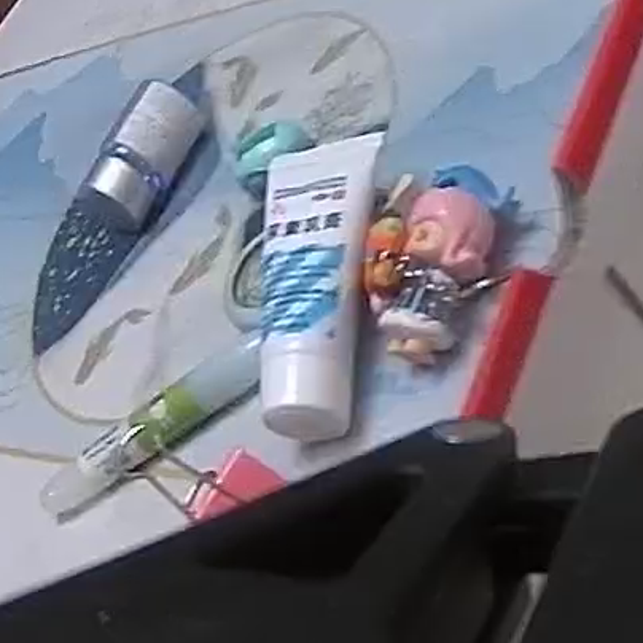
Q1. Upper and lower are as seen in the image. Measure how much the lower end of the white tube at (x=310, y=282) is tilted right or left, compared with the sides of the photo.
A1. left by 4°

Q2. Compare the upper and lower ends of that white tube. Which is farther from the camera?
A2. the upper end

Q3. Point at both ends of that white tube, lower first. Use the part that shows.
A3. (x=303, y=440) and (x=325, y=124)

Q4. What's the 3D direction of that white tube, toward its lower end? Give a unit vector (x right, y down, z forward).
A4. x=-0.06, y=0.85, z=-0.52

